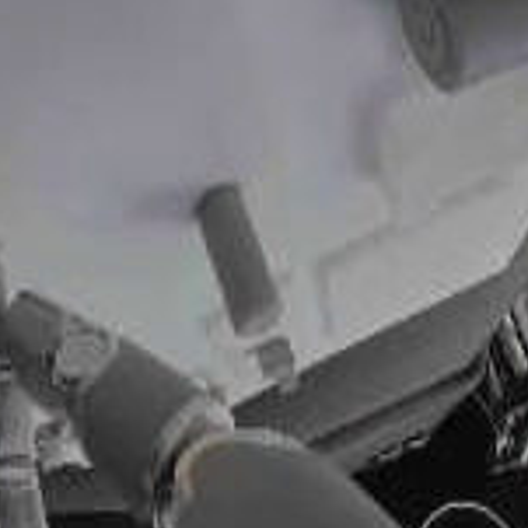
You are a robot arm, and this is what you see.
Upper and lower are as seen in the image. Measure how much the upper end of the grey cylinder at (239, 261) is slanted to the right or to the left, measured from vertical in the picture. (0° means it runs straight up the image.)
21° left

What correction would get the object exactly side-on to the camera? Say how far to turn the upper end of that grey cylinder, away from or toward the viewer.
turn it 27° toward the viewer

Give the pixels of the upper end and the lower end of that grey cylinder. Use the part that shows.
(211, 190) and (266, 332)

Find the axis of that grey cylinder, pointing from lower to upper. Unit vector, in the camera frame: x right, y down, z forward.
[-0.40, -0.82, 0.42]

